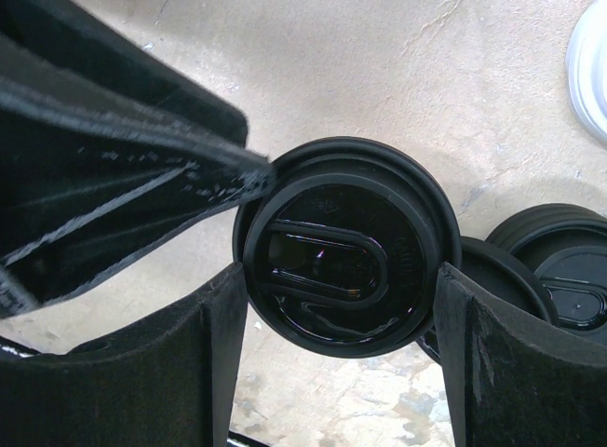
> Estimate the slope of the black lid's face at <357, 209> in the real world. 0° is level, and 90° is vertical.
1 deg
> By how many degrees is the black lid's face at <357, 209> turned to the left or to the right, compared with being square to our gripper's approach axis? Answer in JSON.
{"direction": "left", "degrees": 9}
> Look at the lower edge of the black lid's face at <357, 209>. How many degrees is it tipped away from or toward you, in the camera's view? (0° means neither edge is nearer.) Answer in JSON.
{"direction": "away", "degrees": 13}
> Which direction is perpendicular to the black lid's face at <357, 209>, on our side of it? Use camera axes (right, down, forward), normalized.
(-0.23, 0.26, -0.94)
